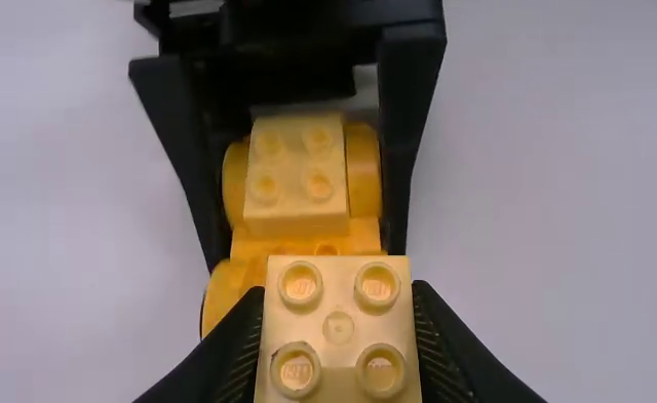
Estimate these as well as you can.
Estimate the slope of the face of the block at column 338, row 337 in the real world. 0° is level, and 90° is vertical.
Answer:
1 deg
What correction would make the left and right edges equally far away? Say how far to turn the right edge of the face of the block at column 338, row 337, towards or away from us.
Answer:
turn it away from us by 2 deg
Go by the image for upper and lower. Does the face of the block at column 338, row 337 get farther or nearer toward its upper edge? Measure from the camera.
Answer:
farther
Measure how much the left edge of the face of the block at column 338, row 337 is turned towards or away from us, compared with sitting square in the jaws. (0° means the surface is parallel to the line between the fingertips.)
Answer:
away from us by 2 deg
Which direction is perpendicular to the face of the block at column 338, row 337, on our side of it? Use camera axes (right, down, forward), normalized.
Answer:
(-0.05, -0.45, -0.89)
